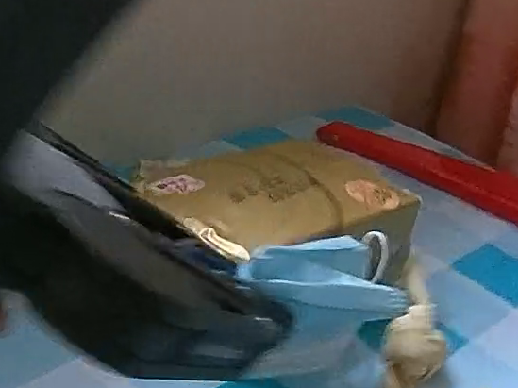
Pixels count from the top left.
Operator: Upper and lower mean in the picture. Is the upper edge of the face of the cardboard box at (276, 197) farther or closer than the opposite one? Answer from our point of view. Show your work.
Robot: Normal (right, down, forward): [0.13, -0.88, -0.46]
Result: farther
